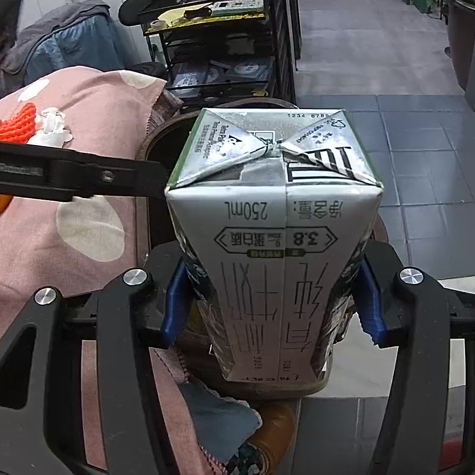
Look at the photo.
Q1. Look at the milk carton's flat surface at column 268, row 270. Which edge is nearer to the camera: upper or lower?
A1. the upper edge

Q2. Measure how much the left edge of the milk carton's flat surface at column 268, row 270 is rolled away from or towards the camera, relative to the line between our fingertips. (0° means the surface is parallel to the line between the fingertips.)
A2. 0 deg

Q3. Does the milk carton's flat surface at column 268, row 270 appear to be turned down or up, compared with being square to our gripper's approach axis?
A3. down

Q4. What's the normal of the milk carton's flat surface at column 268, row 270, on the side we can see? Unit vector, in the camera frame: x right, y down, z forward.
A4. x=-0.10, y=0.71, z=-0.70

